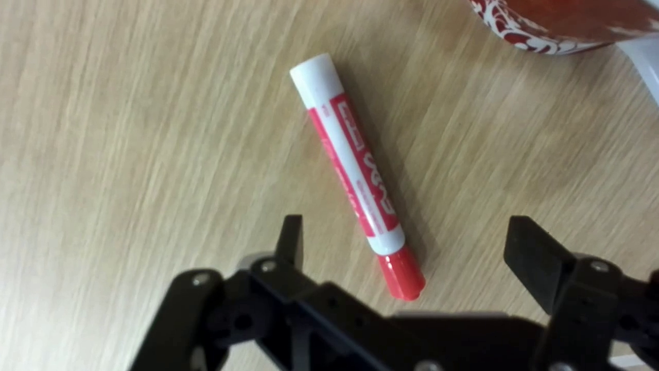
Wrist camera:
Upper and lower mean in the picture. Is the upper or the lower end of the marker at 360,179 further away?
The lower end
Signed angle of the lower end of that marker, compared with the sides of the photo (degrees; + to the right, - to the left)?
25
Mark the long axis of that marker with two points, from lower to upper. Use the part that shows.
415,299 and 306,61
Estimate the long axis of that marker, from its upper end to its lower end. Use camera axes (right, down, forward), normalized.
[0.42, 0.88, 0.21]
